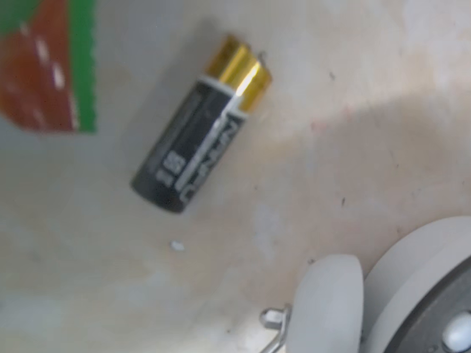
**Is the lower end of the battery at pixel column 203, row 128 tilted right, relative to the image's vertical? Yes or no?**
no

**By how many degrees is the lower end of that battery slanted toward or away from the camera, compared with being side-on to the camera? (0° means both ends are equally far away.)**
5° away

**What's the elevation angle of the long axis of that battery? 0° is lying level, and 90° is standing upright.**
1°

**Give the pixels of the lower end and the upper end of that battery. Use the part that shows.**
column 152, row 202 and column 255, row 53

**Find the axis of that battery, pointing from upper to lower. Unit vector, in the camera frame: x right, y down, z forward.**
(-0.59, 0.80, 0.13)

